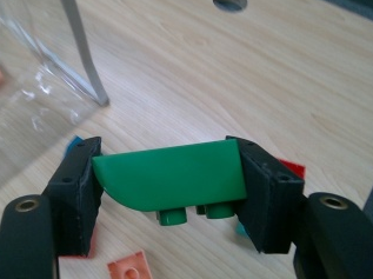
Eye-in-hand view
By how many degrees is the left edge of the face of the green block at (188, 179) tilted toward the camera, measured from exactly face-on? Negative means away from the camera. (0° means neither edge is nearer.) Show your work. Normal (right, down, forward): x=0.20, y=-0.08, z=-0.98
Result: 12
